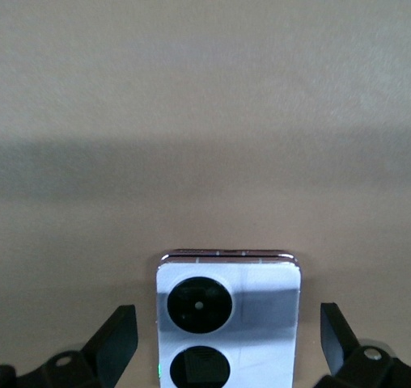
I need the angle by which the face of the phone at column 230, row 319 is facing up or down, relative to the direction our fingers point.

Down by 3 degrees.

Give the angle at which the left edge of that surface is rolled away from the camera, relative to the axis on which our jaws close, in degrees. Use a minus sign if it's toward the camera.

-4

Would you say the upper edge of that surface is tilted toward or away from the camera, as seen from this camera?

Toward.

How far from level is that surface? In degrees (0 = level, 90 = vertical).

3 degrees.

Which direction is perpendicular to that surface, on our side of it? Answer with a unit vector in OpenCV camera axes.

[-0.06, 0.17, -0.98]

